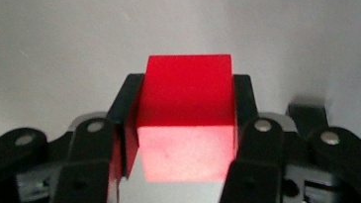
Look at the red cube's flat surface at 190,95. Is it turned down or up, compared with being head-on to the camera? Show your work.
Normal (right, down, forward): x=-0.07, y=-0.63, z=-0.77
Result: Up.
